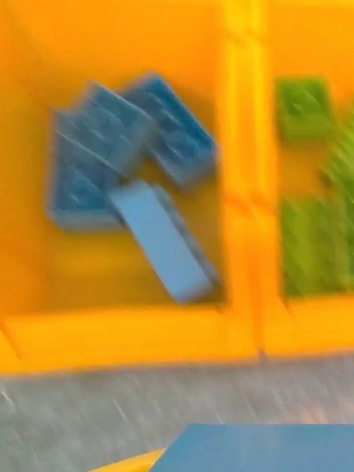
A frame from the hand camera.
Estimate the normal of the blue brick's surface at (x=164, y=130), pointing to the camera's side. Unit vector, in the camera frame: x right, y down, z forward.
[-0.11, -0.39, -0.92]
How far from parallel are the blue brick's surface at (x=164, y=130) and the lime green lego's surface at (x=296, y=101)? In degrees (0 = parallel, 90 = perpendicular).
6°
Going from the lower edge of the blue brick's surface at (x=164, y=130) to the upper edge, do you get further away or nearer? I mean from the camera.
Further away
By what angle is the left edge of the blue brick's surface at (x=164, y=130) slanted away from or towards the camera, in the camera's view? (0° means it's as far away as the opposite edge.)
Away from the camera by 7°
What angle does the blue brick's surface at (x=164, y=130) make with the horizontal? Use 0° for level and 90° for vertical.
4°
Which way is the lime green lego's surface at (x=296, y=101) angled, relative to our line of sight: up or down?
Up
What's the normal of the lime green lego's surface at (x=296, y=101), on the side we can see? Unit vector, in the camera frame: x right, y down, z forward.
[-0.16, -0.31, -0.94]
